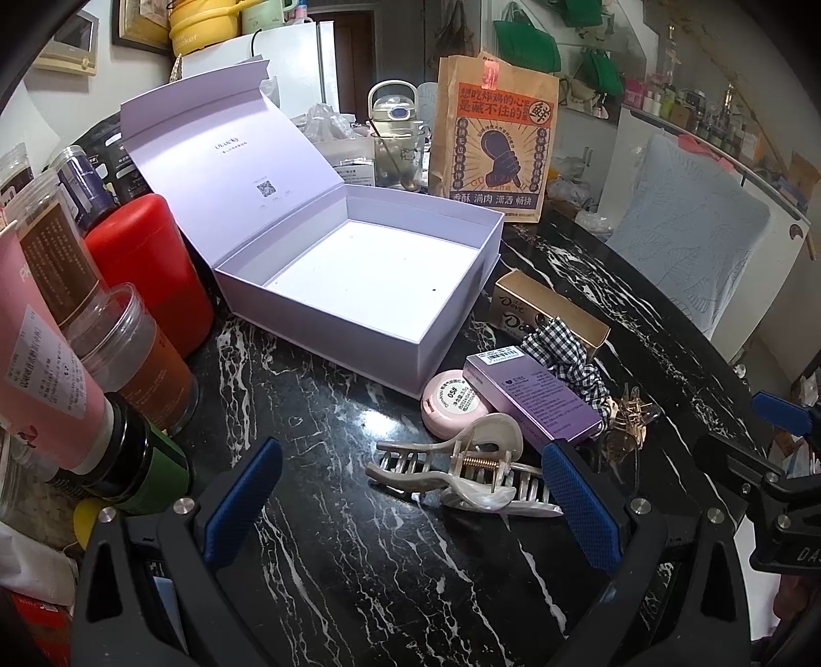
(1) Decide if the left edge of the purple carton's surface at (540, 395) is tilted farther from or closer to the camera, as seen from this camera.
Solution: closer to the camera
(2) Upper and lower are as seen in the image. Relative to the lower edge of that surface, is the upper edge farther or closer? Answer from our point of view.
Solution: farther
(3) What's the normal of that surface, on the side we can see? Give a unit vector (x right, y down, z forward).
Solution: (0.12, -0.87, -0.49)
